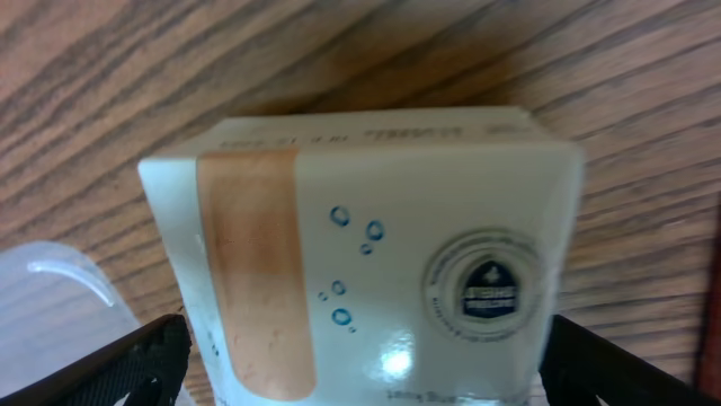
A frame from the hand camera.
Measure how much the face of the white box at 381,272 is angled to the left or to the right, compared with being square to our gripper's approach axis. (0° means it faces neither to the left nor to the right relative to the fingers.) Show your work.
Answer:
Normal (right, down, forward): x=-0.12, y=0.33, z=-0.94
Fingers: x=0.00, y=-0.42, z=0.91
Result: To the left by 7°.
